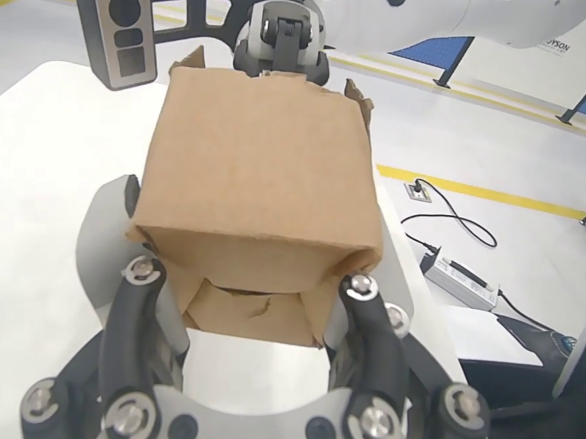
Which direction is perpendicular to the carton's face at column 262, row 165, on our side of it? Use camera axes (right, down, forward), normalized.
x=0.14, y=-0.42, z=-0.90

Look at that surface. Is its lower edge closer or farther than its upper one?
Closer.

